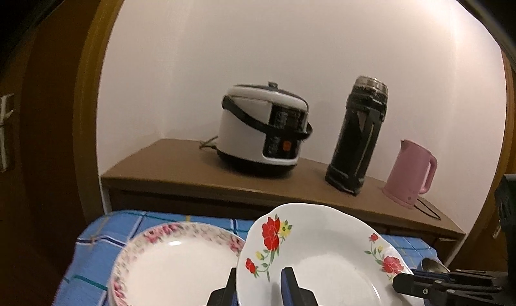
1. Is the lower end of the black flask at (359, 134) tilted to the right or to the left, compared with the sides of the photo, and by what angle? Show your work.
Ends: lower (342, 191); upper (370, 77)
Result: left by 14 deg
